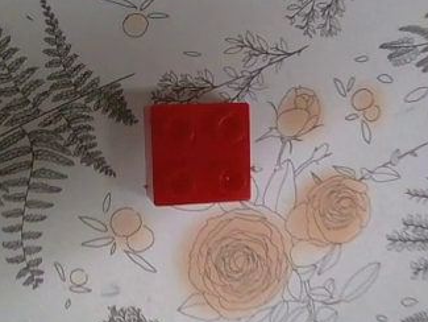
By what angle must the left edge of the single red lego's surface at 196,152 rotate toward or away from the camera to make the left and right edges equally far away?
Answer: turn it away from the camera by 7 degrees
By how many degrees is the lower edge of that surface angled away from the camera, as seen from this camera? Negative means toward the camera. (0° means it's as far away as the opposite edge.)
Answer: 6
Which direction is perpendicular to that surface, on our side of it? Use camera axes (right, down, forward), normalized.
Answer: x=0.15, y=0.13, z=-0.98
